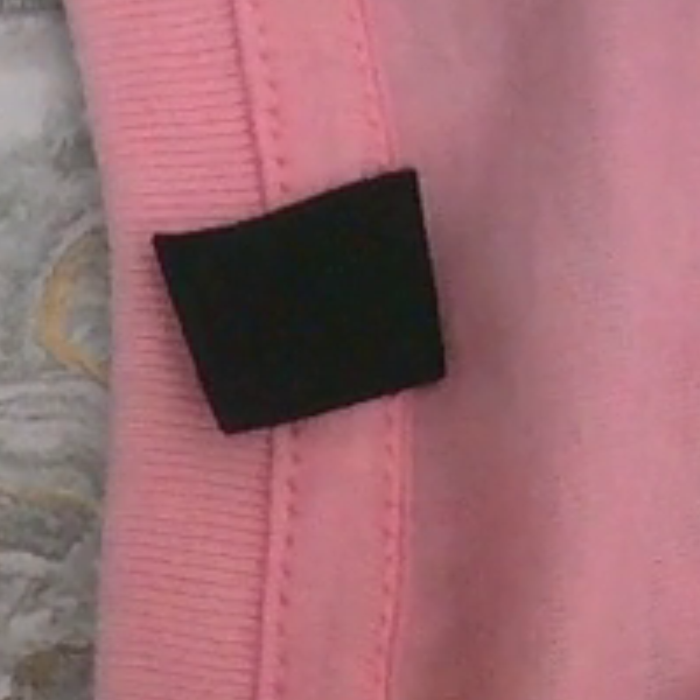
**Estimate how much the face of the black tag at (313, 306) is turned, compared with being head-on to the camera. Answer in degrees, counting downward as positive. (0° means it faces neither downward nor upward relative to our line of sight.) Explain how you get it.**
Normal (right, down, forward): (0.24, -0.22, -0.95)
Result: -15

